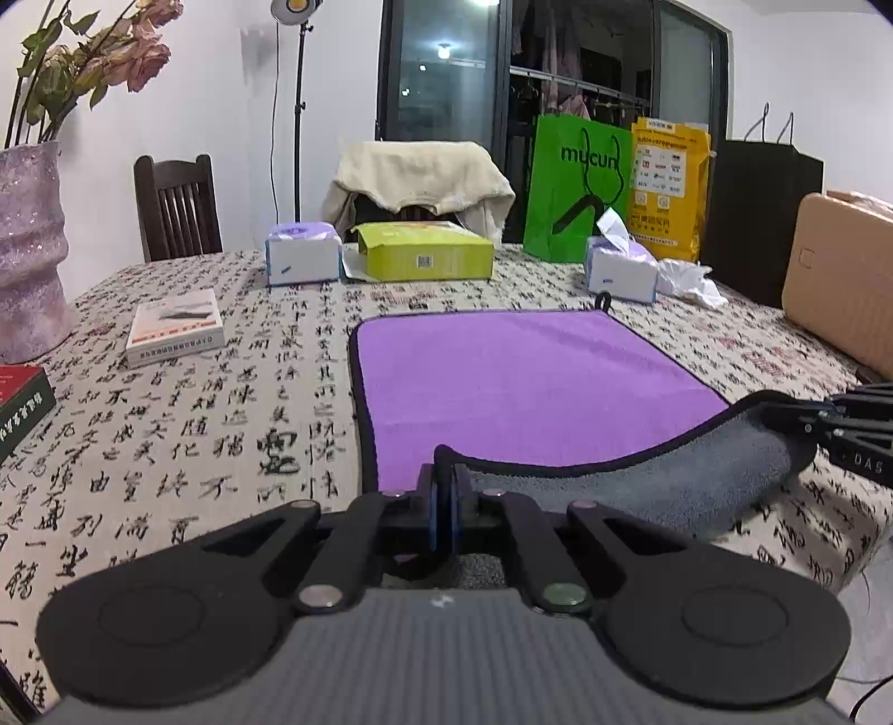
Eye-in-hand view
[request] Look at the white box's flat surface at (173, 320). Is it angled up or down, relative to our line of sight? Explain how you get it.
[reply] Normal (right, down, forward): [0.07, -0.88, -0.47]
Result: up
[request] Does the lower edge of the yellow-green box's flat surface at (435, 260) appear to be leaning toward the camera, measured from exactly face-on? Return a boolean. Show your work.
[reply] Normal (right, down, forward): [0.28, 0.42, -0.86]
Result: false
